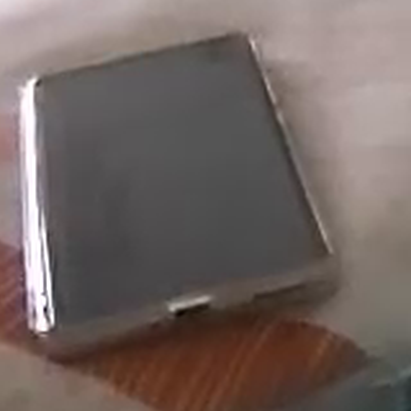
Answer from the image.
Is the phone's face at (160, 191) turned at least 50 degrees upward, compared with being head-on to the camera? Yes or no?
yes
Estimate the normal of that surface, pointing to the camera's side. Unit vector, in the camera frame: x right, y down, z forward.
(-0.13, -0.86, -0.49)
